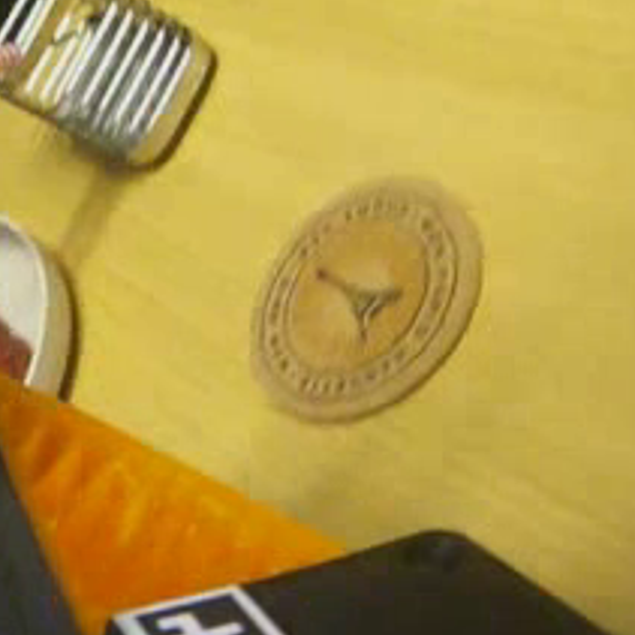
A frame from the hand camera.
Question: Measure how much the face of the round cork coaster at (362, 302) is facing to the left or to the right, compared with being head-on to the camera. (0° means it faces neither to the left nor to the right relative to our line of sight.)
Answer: 34° left

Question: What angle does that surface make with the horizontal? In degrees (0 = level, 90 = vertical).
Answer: 1°

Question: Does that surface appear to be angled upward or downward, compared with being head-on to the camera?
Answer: Up

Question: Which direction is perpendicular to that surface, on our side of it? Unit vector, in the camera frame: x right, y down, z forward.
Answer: [-0.55, -0.34, -0.76]

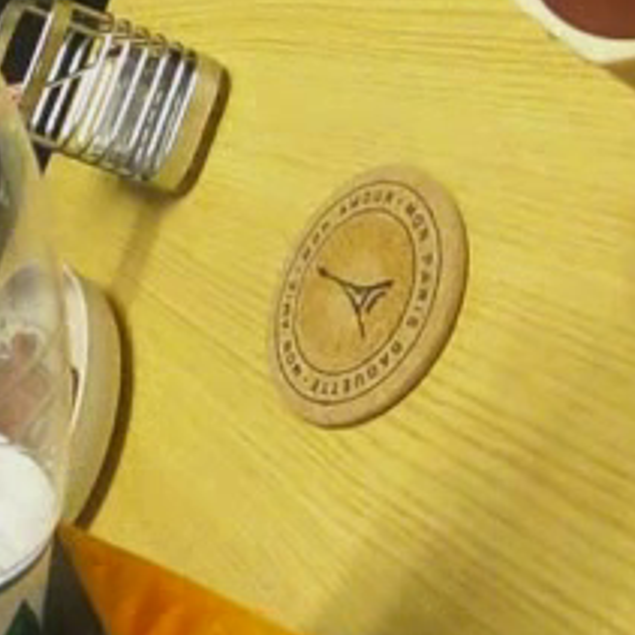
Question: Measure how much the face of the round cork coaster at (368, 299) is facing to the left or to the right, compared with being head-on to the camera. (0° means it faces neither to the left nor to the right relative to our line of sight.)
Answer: 46° left

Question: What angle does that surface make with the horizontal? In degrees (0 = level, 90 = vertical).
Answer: 1°

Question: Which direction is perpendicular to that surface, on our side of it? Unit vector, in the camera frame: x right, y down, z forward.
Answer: [-0.71, -0.30, -0.63]

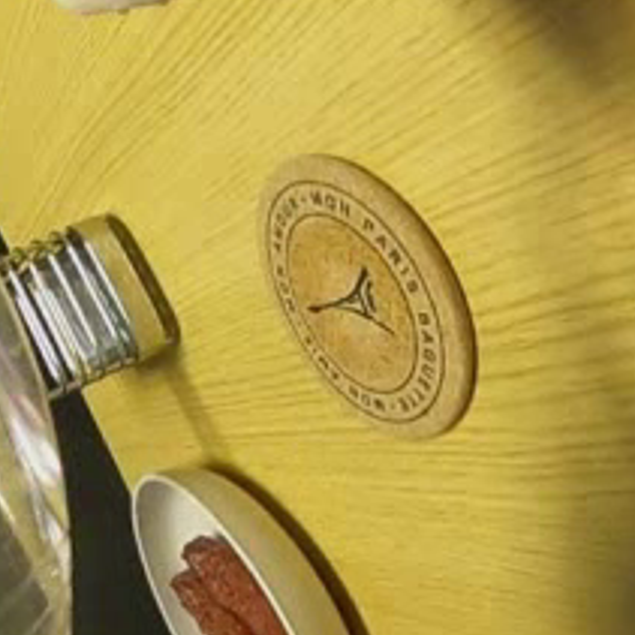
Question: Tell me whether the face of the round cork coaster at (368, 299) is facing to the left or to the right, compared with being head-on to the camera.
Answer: Left

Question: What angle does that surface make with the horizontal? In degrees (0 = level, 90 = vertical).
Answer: 0°

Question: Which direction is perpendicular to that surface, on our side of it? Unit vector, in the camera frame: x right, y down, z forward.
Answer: [-0.80, 0.35, -0.49]

